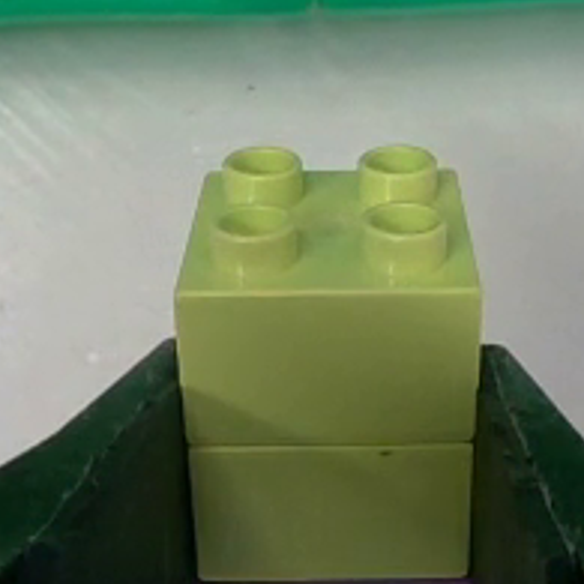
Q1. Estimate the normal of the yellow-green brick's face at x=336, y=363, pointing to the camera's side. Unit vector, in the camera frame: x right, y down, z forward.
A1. [-0.04, 0.50, -0.86]

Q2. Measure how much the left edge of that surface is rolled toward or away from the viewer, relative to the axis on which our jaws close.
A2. 2° toward

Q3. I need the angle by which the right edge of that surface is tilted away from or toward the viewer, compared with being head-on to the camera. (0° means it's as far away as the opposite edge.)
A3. 0°

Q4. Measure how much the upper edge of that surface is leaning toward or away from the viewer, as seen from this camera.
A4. 33° toward

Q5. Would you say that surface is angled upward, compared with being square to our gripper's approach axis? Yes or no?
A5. yes

